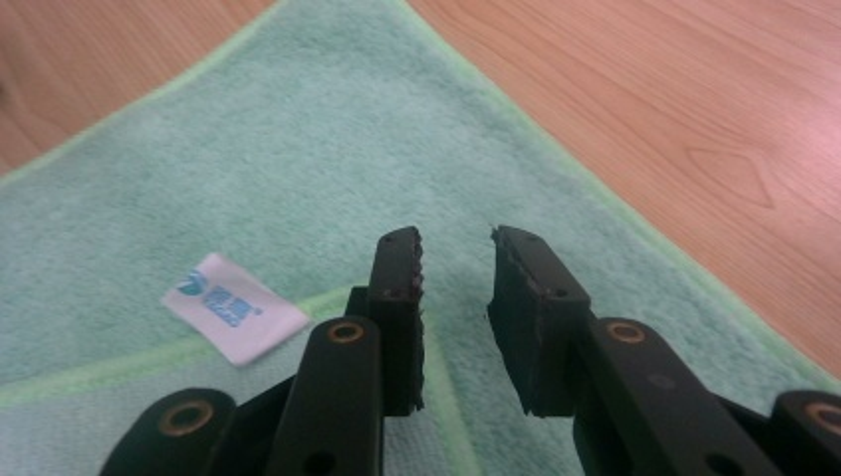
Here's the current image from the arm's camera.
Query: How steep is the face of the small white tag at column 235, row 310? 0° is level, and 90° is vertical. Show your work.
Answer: Normal (right, down, forward): (-0.06, -0.41, -0.91)
Up: (-0.06, -0.41, -0.91)
Result: 1 degree
